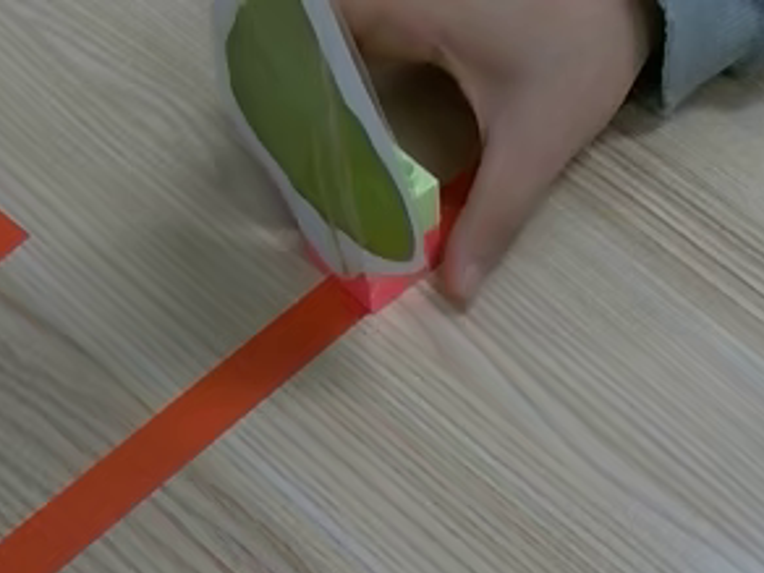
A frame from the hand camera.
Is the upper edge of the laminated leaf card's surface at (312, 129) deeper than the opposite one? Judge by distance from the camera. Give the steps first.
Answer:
Normal (right, down, forward): [-0.58, 0.59, -0.57]
Result: no
